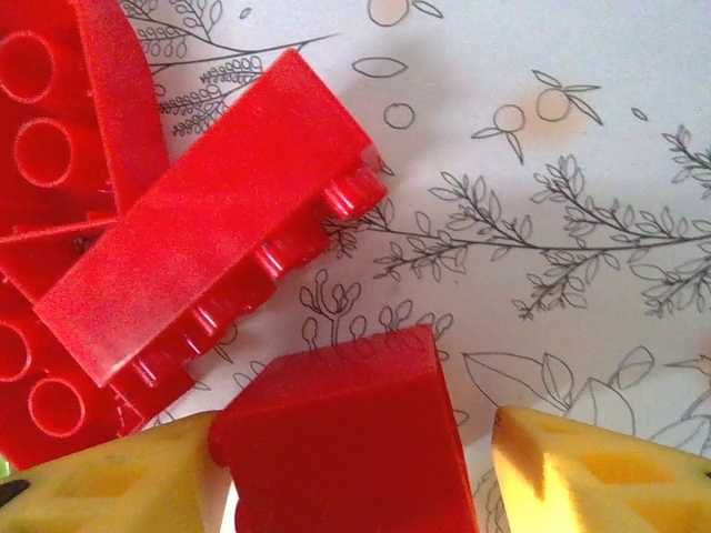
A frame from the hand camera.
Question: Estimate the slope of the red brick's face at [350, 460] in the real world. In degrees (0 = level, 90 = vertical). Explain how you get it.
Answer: Normal (right, down, forward): x=-0.10, y=0.12, z=-0.99
Up: x=-0.14, y=0.11, z=-0.98
Result: 2°.

